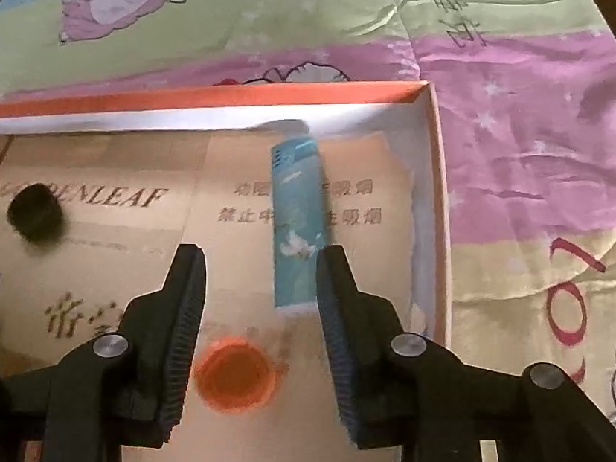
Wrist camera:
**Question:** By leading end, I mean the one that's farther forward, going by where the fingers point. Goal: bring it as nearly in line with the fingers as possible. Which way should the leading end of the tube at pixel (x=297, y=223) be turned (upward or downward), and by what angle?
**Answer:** Turn it 36 degrees downward

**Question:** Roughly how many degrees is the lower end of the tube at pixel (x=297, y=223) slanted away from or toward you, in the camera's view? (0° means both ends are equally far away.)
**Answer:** 30 degrees toward me

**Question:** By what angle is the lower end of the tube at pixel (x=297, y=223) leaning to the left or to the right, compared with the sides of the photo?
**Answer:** 0 degrees

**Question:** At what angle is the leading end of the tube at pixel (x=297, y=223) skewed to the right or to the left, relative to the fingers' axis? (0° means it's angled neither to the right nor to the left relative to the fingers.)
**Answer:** 3 degrees to the right

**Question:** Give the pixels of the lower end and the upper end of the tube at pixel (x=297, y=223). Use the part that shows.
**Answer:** (x=296, y=311) and (x=297, y=134)

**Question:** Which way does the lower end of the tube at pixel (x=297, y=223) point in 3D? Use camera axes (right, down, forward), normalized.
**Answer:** [0.01, 0.89, -0.47]

